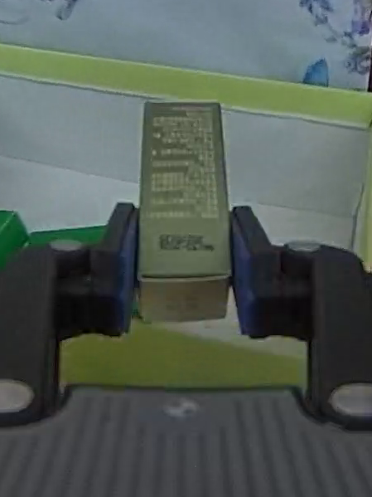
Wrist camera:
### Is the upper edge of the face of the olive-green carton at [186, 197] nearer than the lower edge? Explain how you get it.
Normal (right, down, forward): x=-0.04, y=-0.61, z=-0.79
Result: no

